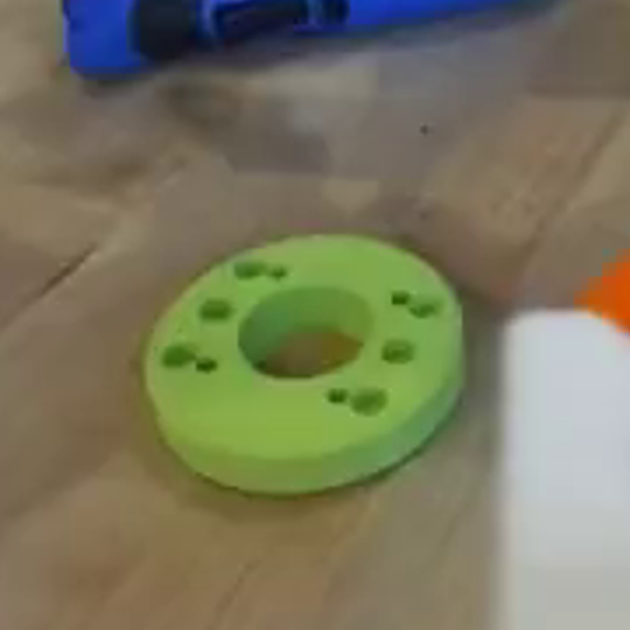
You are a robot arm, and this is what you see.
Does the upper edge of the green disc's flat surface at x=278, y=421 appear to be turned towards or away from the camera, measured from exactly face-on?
Away from the camera
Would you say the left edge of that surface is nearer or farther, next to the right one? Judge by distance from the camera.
Farther
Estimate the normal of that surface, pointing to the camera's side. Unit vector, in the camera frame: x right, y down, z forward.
(-0.13, -0.71, -0.69)
